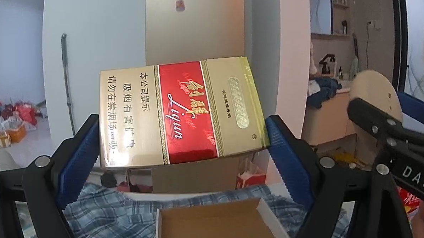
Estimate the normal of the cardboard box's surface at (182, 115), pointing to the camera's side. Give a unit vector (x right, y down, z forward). [0.17, -0.26, -0.95]
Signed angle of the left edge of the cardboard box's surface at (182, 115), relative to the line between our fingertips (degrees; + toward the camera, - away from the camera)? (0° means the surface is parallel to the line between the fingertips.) 2
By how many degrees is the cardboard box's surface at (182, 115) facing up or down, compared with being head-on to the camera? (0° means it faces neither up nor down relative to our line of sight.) Up by 16 deg.
